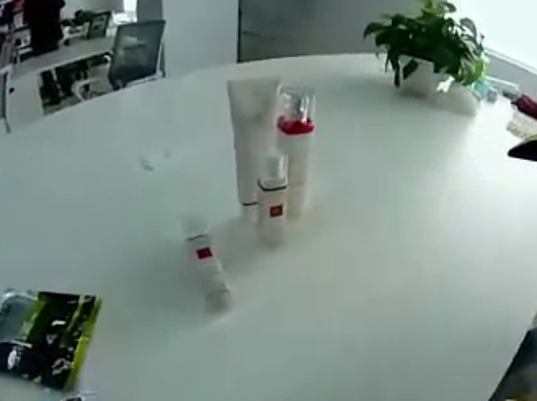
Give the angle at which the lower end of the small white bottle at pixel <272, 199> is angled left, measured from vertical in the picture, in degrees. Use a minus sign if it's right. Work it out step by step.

Ends: lower <270, 245>; upper <274, 153>
Result: 2

